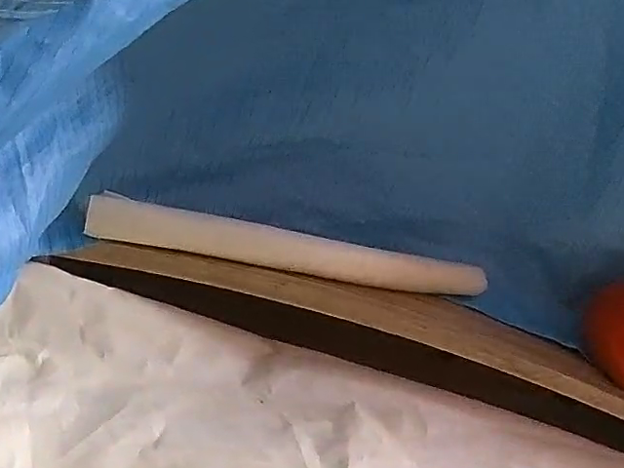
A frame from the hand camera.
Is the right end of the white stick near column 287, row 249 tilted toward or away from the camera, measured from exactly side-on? away from the camera
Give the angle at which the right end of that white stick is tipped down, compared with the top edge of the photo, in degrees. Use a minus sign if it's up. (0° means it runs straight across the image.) 11
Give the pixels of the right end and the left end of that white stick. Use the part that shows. column 484, row 297 and column 85, row 221
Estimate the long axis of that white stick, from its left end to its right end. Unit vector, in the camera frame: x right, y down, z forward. (0.91, 0.17, 0.38)
